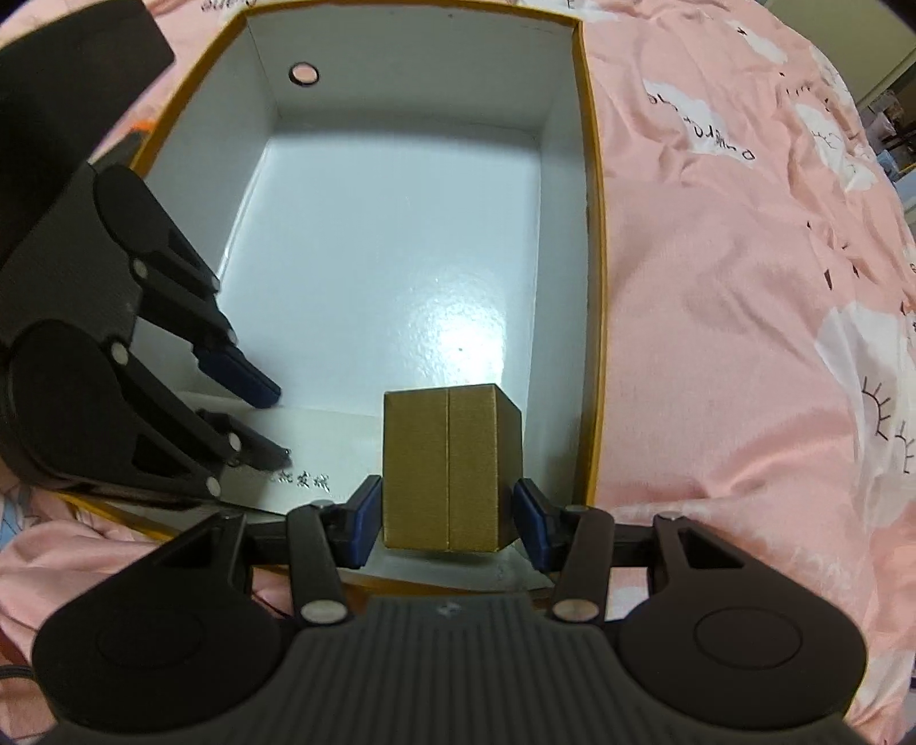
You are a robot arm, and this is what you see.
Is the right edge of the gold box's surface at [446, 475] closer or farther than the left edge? Closer
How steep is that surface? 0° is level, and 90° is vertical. 21 deg
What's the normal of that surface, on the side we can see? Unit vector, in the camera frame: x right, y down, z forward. [-0.27, -0.29, -0.92]
